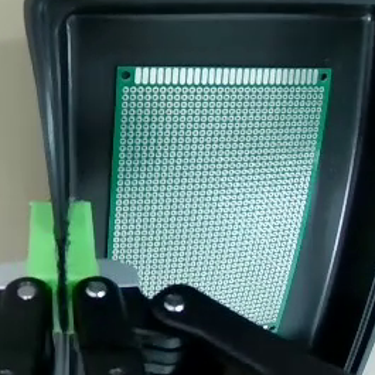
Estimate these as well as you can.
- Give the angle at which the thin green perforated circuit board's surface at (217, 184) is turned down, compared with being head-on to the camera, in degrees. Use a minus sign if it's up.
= 27
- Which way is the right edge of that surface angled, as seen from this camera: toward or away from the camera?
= away
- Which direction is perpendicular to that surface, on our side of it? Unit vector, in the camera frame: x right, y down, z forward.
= [0.27, 0.44, -0.86]
